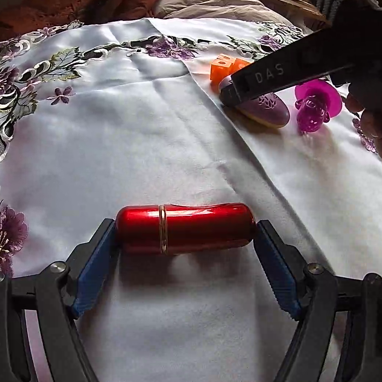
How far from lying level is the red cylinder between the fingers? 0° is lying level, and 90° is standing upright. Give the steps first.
Ends: right (255, 224); left (116, 231)
Axis, left to right (right, down, forward): [0.99, -0.03, 0.15]
Up: [0.16, -0.50, -0.85]
Result: 3 degrees
